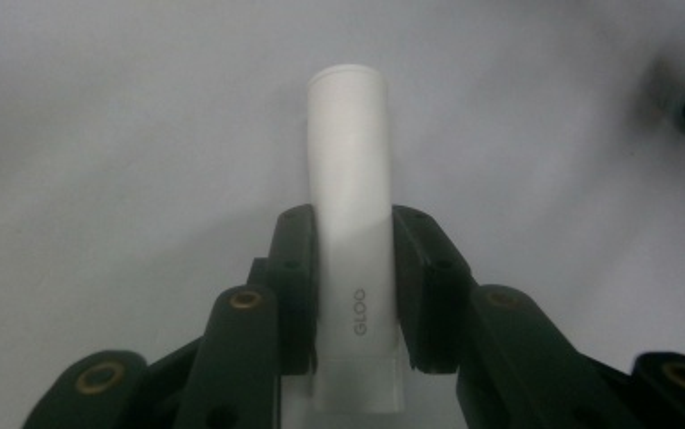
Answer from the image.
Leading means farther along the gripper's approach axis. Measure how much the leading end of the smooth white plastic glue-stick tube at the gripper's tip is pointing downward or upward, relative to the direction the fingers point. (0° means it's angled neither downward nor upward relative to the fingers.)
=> Up by 62 deg
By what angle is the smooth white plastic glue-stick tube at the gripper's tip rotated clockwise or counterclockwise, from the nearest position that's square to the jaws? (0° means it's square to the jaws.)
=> CCW by 1 deg
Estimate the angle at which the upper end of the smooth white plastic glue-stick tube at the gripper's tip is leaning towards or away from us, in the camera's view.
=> Away by 8 deg
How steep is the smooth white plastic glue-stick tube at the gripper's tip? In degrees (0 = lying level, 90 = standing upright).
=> 8 deg
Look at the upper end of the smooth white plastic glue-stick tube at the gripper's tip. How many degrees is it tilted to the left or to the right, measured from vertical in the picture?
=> Left by 2 deg
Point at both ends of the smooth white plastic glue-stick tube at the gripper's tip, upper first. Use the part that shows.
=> <347, 64> and <360, 413>
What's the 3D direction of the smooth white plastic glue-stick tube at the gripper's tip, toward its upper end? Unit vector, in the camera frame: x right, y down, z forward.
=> [-0.03, -0.98, 0.18]
